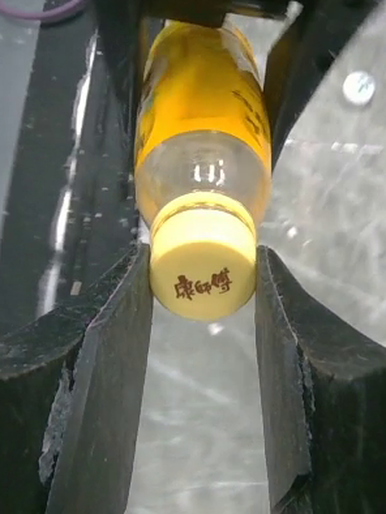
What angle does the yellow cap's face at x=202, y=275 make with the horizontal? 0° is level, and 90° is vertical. 43°
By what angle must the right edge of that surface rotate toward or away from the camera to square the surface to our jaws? Turn it 4° toward the camera
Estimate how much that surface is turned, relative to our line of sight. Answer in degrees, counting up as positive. -36
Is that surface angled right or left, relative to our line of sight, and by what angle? 2° right
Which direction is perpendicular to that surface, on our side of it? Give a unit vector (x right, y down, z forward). (0.01, 0.56, -0.83)
